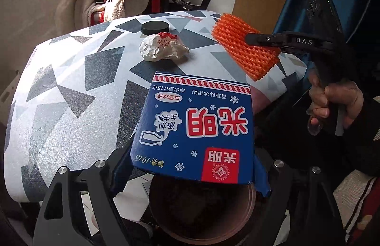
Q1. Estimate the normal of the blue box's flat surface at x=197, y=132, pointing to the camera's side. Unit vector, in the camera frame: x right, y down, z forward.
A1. (-0.01, -0.38, -0.92)

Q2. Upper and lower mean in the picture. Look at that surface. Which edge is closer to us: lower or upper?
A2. The lower edge

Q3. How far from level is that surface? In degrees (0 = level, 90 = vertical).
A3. 12°

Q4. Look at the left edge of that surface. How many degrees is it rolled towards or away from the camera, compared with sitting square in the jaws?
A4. 2° away from the camera

